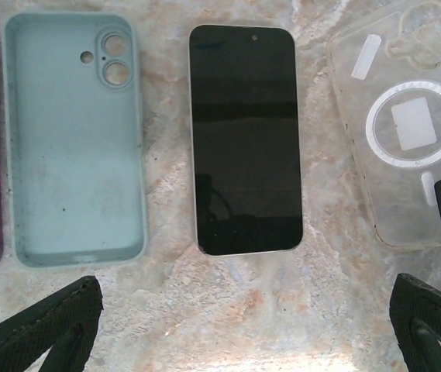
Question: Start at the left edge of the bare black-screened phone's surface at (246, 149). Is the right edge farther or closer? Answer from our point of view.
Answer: farther

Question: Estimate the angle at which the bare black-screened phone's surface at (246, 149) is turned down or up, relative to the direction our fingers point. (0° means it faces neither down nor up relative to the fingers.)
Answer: up by 28°

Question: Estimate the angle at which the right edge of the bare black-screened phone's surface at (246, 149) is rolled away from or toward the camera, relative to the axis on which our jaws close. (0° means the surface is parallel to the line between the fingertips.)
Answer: away by 11°

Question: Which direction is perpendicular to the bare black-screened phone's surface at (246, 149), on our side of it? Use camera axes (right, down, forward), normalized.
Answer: [0.11, -0.01, -0.99]

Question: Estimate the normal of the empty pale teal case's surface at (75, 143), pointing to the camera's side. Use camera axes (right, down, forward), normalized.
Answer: [0.11, -0.03, -0.99]

